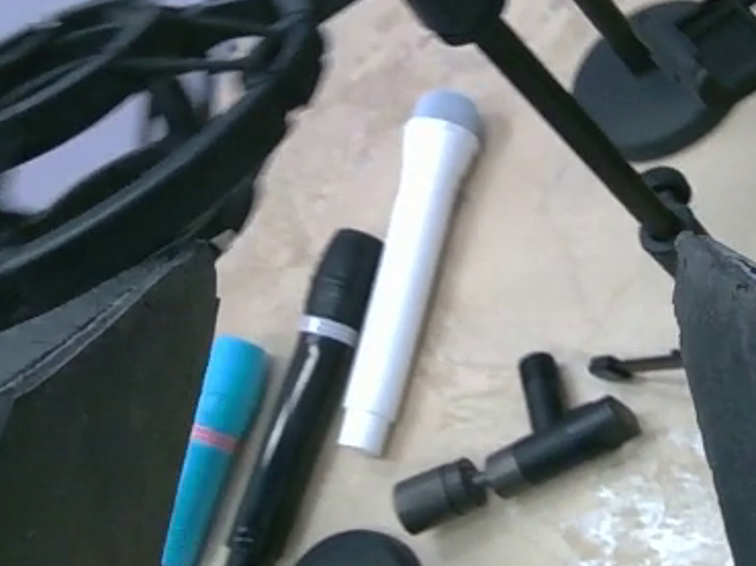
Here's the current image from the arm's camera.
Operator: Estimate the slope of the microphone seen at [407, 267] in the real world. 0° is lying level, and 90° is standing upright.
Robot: 4 deg
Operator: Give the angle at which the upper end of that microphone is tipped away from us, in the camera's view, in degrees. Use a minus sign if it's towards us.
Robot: 16
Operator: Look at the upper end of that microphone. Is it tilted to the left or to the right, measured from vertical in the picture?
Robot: right
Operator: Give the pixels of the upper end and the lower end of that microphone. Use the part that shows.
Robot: [454, 92] and [357, 451]
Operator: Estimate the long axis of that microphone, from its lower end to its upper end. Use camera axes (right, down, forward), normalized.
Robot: [0.26, -0.93, 0.25]
